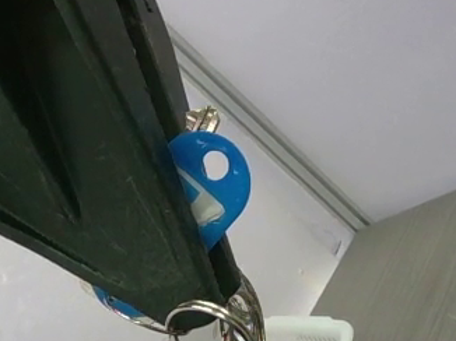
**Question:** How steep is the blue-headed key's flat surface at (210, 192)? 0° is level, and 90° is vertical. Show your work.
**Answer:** Normal (right, down, forward): [0.07, 0.03, -1.00]
Up: [-0.74, -0.66, -0.13]
Result: 87°

